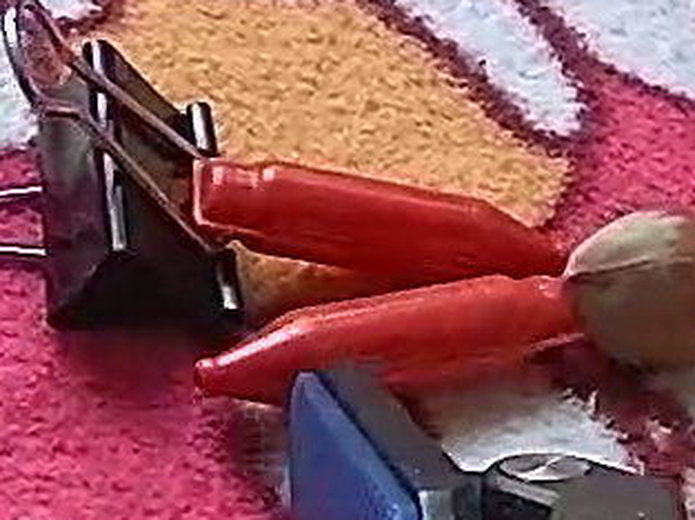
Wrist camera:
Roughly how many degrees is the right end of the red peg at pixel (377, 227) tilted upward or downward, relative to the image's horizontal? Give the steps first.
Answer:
Ends: right (565, 257); left (189, 195)
Result: 9° down
